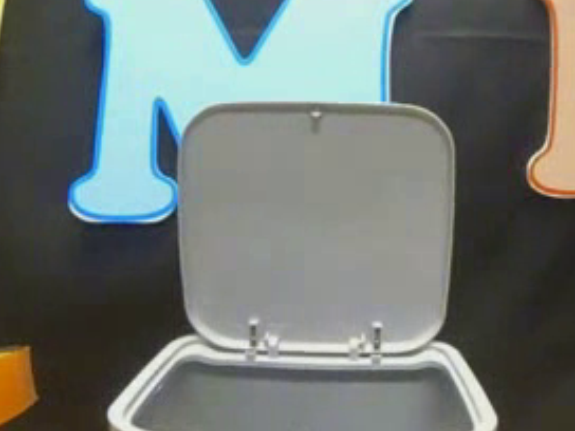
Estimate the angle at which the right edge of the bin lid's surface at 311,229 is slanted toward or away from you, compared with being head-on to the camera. Toward me by 4 degrees.
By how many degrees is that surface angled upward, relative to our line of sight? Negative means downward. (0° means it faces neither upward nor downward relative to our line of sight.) -10
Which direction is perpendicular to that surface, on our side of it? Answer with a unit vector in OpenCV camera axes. x=-0.10, y=0.15, z=-0.98
